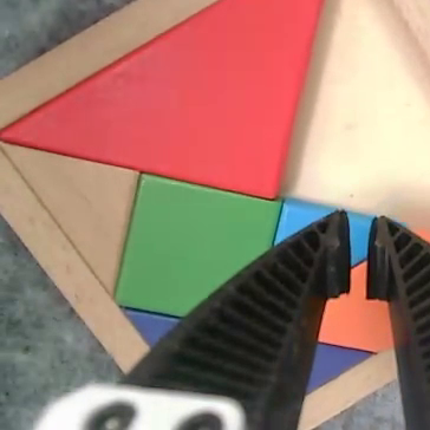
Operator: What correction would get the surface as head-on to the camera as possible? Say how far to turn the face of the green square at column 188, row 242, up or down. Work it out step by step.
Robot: Normal (right, down, forward): x=-0.20, y=0.24, z=-0.95
Result: Turn it up by 17°
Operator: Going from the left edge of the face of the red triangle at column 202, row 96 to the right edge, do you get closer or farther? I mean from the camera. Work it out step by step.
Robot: Normal (right, down, forward): x=-0.19, y=0.24, z=-0.95
Result: Closer
